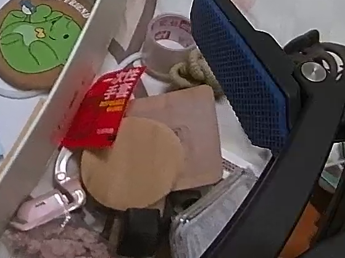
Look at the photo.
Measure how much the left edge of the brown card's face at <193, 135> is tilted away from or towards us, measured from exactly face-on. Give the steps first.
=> Normal (right, down, forward): x=0.03, y=-0.08, z=-1.00
Result: towards by 5 degrees
